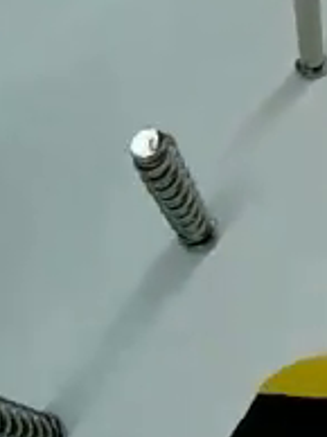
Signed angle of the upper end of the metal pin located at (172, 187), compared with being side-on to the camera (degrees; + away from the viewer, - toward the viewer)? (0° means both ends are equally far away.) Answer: -51
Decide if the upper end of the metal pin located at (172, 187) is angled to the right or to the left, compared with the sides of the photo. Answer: to the left
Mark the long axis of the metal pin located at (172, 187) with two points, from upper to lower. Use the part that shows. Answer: (143, 129) and (204, 244)
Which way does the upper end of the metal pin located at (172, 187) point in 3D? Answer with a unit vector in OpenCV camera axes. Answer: x=-0.33, y=-0.52, z=-0.79
